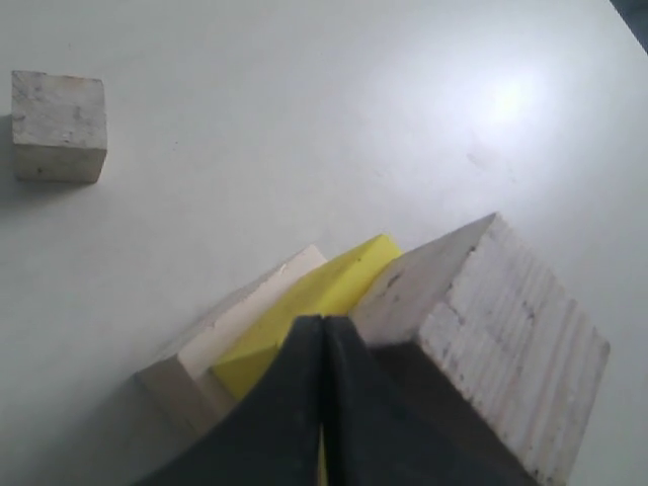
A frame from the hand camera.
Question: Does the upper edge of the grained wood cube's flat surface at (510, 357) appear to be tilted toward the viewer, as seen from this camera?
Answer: No.

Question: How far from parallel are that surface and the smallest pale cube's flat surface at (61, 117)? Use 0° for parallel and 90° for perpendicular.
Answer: 0°.

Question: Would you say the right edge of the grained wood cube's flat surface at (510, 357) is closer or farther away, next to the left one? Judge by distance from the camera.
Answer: Farther away.

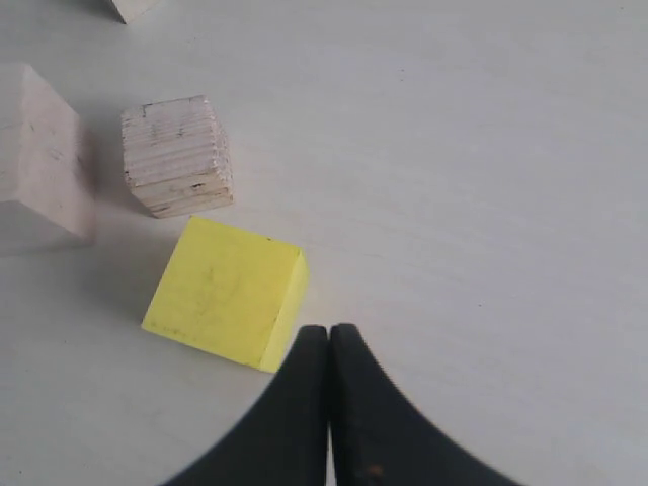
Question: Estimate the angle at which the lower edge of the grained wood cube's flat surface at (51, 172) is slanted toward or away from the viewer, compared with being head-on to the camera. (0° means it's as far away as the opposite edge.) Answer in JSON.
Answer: {"direction": "away", "degrees": 8}

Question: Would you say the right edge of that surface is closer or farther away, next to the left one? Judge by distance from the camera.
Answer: Farther away.

